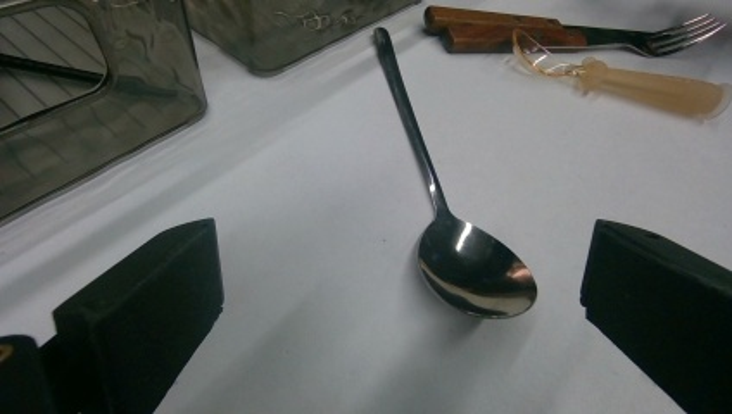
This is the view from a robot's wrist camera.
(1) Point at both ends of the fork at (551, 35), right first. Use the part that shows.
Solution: (717, 43) and (424, 28)
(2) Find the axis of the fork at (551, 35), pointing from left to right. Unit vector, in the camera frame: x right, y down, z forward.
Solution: (0.97, -0.07, 0.25)
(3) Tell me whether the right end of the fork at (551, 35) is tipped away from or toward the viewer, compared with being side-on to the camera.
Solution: away
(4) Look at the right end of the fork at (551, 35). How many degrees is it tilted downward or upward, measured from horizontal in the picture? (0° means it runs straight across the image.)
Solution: down by 3 deg
